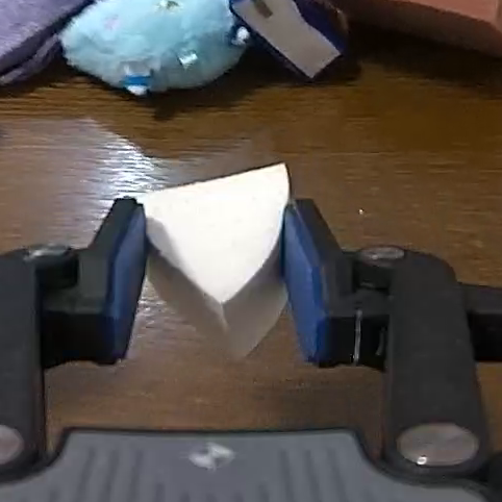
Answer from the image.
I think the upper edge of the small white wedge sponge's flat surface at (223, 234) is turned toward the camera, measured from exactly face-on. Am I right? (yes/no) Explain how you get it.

Normal (right, down, forward): (-0.03, -0.65, -0.76)
Result: No.

